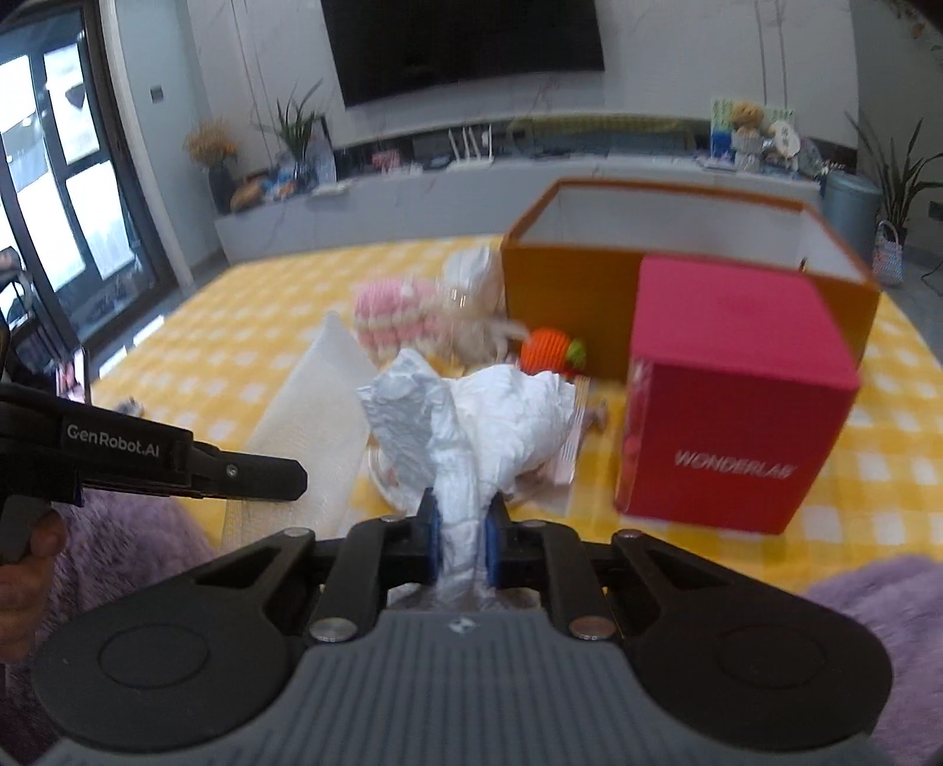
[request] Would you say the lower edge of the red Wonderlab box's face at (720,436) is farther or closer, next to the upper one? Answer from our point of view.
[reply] farther
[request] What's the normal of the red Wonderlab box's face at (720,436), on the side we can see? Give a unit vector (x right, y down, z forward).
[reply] x=-0.36, y=0.61, z=-0.70
